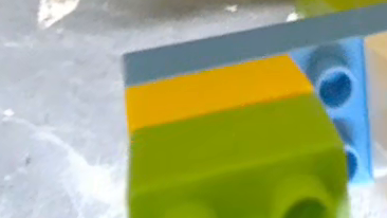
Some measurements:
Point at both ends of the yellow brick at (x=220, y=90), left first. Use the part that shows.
(x=125, y=110) and (x=309, y=71)
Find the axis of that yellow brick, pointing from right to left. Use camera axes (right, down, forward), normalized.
x=-0.99, y=0.17, z=-0.04
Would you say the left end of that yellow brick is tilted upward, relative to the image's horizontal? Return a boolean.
False
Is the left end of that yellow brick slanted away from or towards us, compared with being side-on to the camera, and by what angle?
Towards by 5°.
